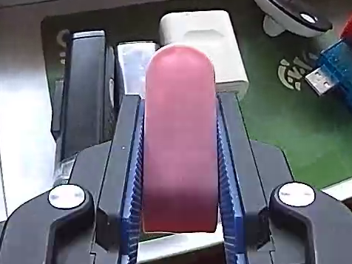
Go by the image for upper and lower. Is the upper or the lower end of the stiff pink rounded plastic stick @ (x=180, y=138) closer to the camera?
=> lower
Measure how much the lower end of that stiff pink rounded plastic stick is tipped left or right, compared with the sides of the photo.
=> 0 degrees
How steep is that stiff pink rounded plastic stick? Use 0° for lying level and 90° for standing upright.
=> 16 degrees
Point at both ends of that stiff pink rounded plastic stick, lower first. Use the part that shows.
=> (x=181, y=232) and (x=179, y=44)
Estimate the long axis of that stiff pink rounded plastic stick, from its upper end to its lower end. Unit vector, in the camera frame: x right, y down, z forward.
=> [0.01, 0.98, -0.19]
